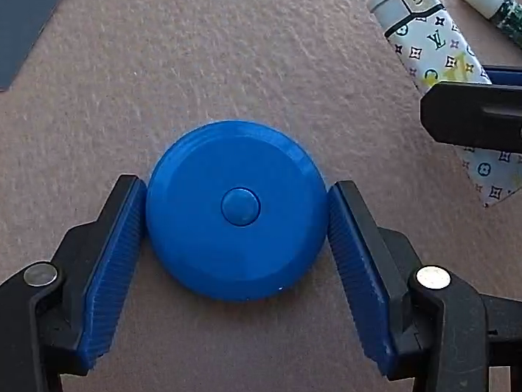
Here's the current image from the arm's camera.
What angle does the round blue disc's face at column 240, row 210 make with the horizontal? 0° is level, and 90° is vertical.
8°.
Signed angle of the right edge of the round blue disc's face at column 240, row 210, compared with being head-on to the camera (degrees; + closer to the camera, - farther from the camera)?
-8
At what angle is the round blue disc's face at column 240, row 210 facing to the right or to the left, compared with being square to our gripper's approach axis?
8° right.
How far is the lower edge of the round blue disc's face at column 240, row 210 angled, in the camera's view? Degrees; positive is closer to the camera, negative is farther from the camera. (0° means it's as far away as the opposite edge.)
3
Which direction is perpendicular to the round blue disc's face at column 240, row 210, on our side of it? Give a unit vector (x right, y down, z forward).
x=0.18, y=-0.09, z=-0.98
